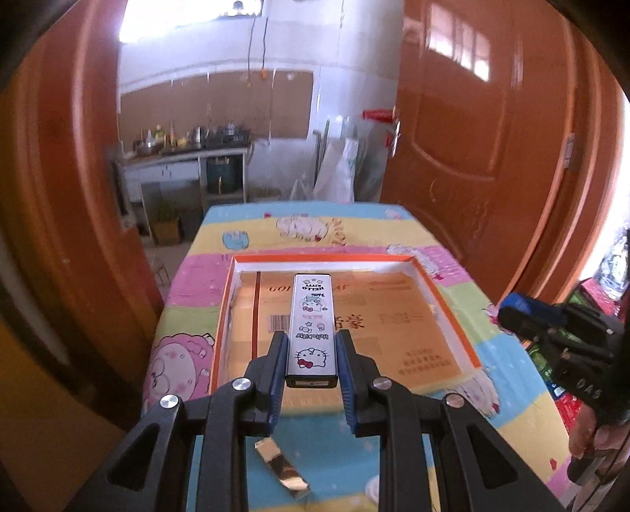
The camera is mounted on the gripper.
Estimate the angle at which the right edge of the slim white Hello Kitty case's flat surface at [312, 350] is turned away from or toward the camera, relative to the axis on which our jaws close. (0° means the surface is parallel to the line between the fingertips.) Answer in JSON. {"direction": "away", "degrees": 2}
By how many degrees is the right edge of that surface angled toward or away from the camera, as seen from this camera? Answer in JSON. {"direction": "away", "degrees": 4}
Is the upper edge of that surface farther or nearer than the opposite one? Farther.
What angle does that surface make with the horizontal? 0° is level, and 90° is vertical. 5 deg.
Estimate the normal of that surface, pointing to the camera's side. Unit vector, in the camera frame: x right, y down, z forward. (0.06, -0.78, -0.62)
